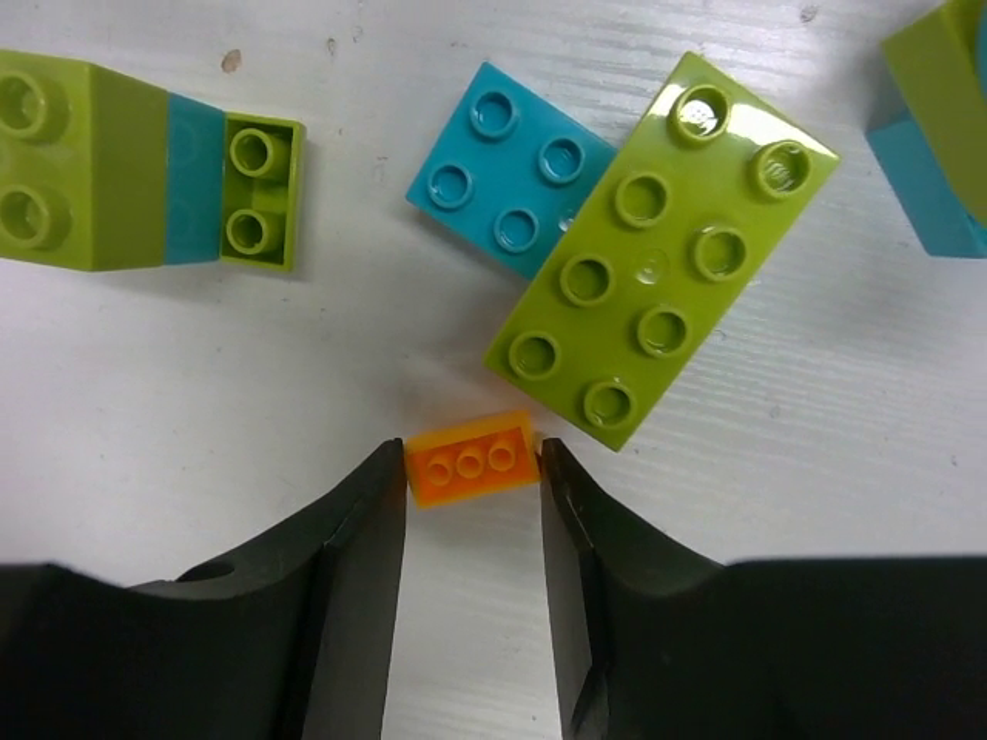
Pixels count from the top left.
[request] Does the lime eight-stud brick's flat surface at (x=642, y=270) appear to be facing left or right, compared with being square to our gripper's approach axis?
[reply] left
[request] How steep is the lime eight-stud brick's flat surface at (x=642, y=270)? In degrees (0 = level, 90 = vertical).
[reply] 2 degrees
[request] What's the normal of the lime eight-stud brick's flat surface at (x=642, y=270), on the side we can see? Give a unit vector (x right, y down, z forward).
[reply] [-0.13, 0.22, -0.97]
